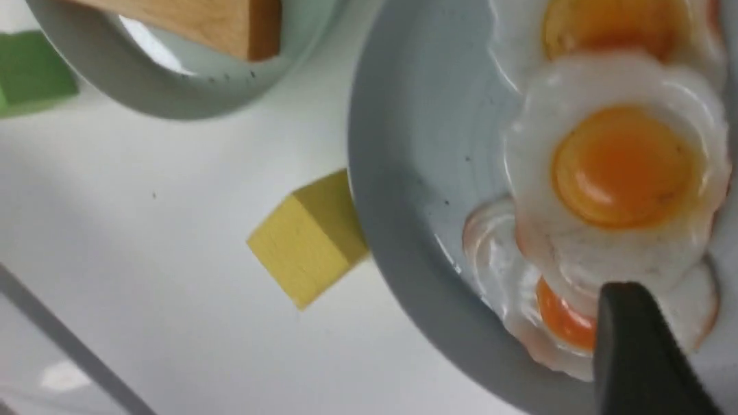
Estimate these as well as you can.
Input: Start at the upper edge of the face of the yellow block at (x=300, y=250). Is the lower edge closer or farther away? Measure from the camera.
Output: Farther away.
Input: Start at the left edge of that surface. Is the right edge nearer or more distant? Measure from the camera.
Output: Nearer.
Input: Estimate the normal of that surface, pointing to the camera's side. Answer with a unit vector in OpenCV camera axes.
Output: [-0.51, 0.33, -0.79]
